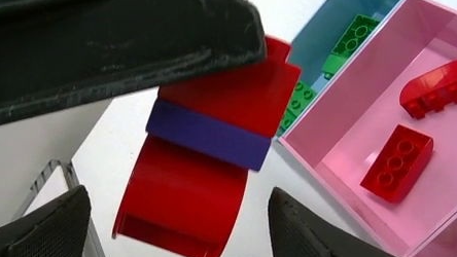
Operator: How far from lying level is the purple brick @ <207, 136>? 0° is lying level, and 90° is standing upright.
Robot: 53°.
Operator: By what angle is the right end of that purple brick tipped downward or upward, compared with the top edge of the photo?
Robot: 21° down.
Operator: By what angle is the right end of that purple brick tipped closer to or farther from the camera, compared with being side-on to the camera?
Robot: 5° farther.
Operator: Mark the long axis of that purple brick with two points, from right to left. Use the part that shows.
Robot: <265, 158> and <150, 114>
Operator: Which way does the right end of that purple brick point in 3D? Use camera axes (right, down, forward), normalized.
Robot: x=0.92, y=0.36, z=0.12
